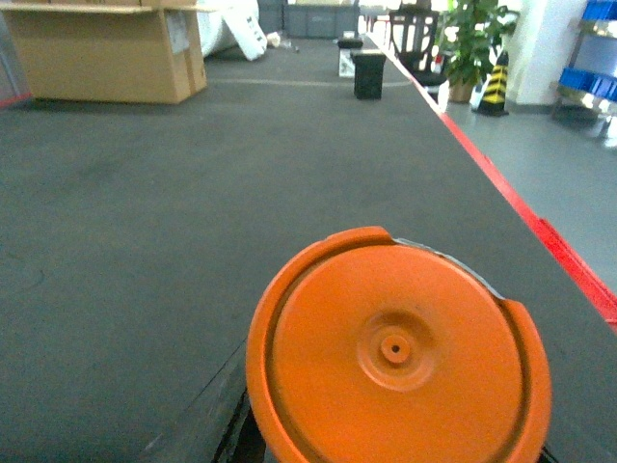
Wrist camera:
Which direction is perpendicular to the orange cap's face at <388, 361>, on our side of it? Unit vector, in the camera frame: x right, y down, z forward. [-0.06, -0.19, -0.98]
